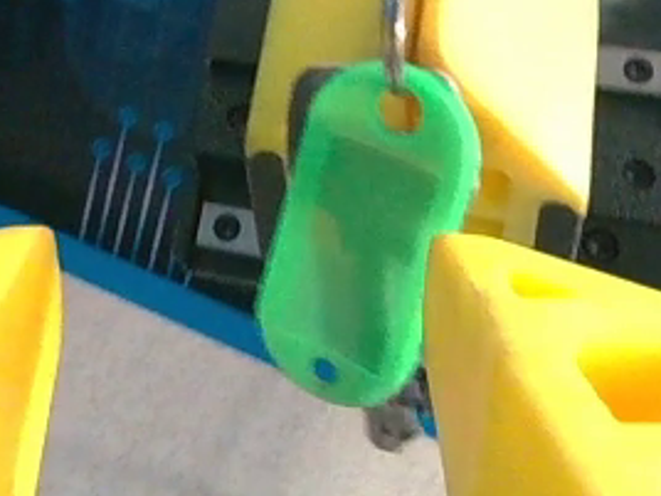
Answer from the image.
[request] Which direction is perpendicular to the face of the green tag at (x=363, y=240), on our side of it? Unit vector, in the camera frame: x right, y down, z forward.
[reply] x=-0.36, y=0.39, z=-0.85
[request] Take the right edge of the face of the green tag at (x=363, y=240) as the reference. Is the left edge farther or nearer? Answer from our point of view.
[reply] Farther.
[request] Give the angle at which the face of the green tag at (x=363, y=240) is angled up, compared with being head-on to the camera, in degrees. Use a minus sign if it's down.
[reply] -24
